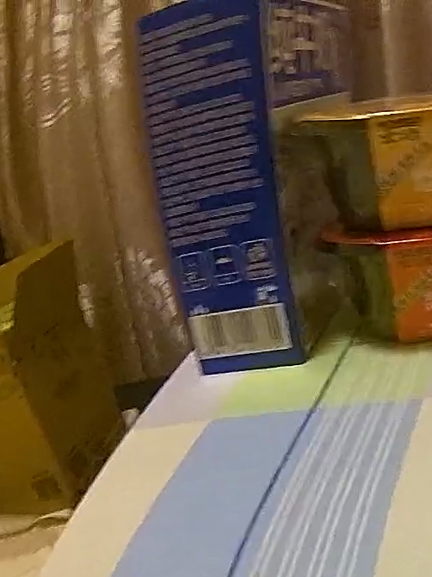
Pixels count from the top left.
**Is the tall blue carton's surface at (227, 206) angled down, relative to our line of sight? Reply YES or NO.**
YES

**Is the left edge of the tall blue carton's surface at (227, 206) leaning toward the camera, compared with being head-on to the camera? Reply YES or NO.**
NO

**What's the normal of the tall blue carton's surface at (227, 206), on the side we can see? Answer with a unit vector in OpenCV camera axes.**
x=-0.37, y=0.35, z=-0.86

